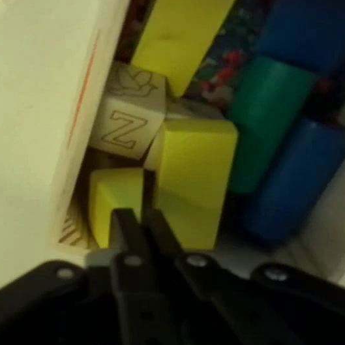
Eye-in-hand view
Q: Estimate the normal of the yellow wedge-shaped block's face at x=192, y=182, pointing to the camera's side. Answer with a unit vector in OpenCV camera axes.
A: (0.32, 0.25, -0.91)
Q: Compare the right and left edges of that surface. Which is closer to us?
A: left
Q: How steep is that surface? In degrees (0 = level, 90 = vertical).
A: 14 degrees
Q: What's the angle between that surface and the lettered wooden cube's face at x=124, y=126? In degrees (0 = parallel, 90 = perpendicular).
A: 22 degrees
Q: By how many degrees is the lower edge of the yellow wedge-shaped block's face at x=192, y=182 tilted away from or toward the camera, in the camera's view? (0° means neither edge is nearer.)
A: 17 degrees away
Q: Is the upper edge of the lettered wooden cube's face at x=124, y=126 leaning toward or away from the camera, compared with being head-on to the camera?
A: toward
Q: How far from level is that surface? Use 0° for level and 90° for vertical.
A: 8 degrees
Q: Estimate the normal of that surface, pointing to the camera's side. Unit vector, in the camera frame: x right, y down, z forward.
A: (0.09, 0.53, -0.84)
